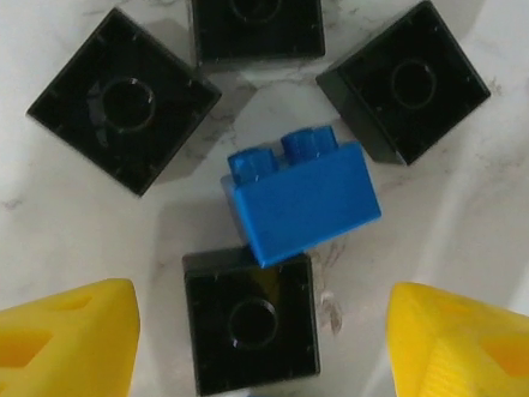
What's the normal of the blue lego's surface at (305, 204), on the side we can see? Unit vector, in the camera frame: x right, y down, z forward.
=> x=0.19, y=0.09, z=-0.98
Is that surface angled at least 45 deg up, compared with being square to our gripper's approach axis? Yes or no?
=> No.
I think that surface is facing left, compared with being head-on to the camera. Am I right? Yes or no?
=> No.
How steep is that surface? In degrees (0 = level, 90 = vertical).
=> 2 deg.
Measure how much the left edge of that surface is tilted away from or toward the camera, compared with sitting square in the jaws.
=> Toward the camera by 11 deg.
